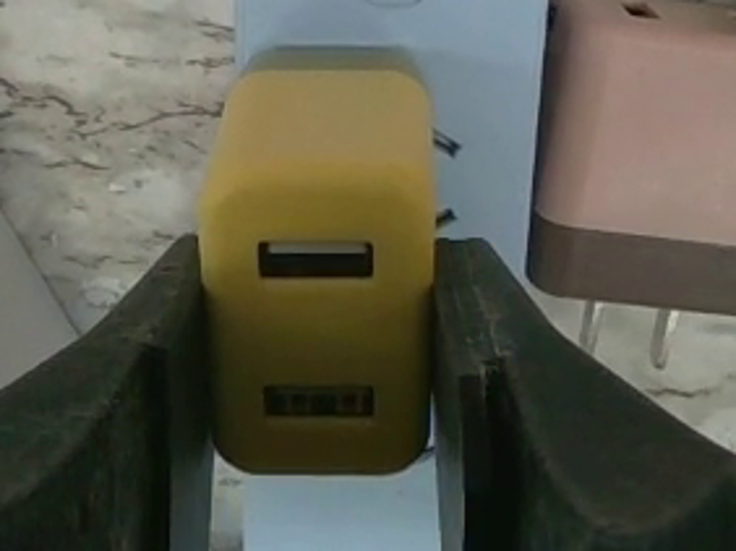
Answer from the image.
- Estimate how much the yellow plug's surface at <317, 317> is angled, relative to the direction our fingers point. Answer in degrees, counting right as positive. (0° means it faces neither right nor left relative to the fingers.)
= 2
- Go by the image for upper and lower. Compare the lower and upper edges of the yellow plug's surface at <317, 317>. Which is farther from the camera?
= The lower edge.
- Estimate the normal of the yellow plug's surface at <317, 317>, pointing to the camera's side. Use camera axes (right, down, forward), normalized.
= (0.02, 0.41, -0.91)
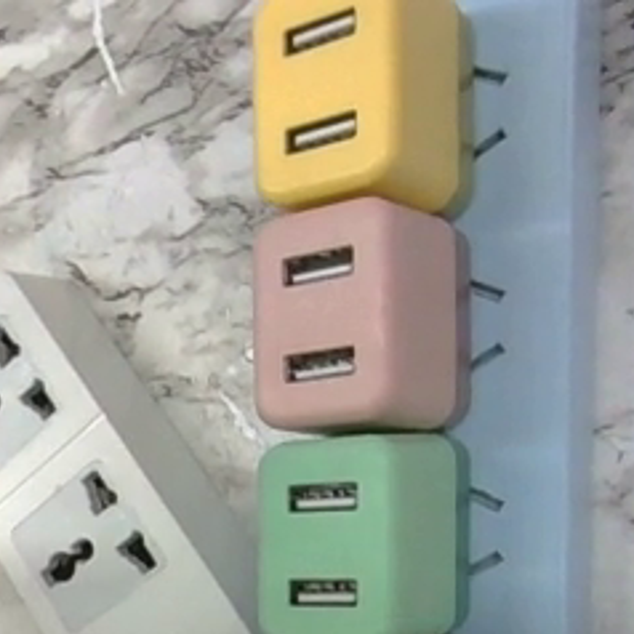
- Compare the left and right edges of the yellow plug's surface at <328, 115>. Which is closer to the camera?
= The right edge.
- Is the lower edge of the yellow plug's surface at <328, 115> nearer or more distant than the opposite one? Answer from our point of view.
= Nearer.
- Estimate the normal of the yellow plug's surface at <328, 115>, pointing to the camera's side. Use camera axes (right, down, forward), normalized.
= (-0.37, -0.13, -0.92)
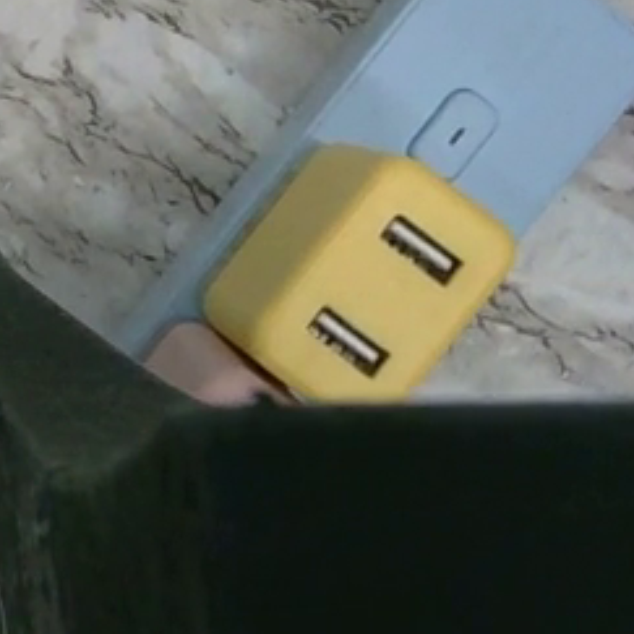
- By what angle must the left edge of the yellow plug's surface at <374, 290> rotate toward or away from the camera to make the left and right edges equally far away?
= Turn it 17 deg away from the camera.
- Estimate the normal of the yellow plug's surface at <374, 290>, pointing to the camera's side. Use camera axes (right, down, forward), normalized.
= (0.25, 0.15, -0.96)
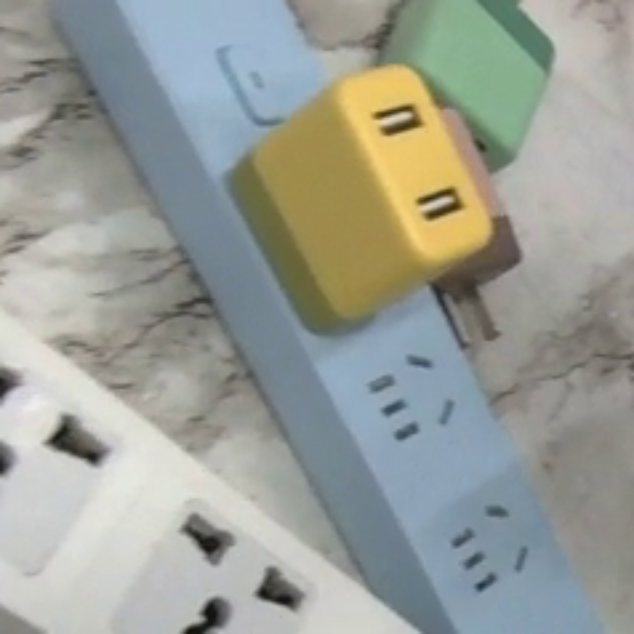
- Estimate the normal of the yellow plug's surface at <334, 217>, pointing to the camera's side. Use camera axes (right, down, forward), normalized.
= (-0.70, 0.30, -0.65)
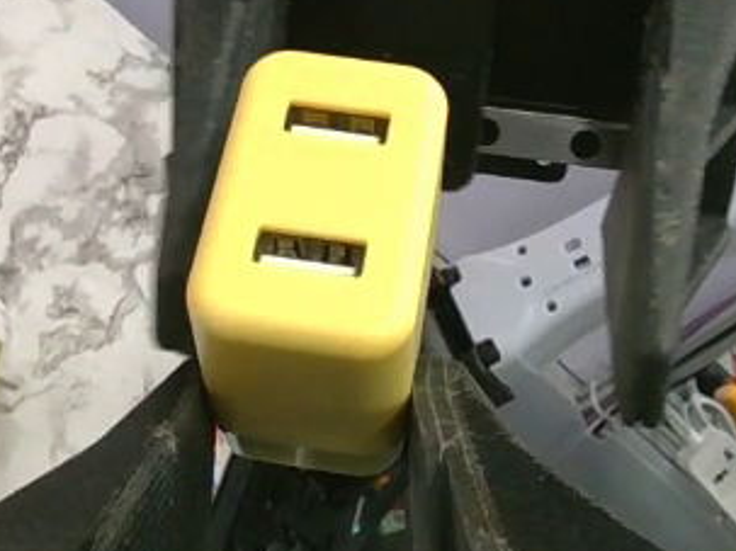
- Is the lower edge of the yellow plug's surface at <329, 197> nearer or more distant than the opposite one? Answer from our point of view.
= Nearer.
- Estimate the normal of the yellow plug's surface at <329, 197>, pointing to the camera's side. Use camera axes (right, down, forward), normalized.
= (0.06, -0.45, -0.89)
